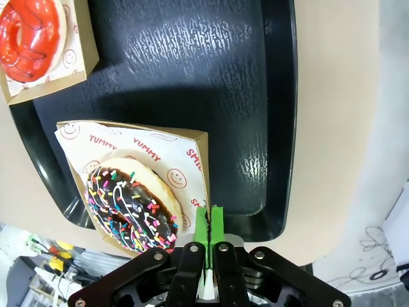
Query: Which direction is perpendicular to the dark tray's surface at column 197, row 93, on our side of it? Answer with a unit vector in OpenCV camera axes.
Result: [-0.14, 0.54, -0.83]
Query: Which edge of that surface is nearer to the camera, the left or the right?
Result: right
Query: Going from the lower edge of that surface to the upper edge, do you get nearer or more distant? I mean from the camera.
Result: nearer
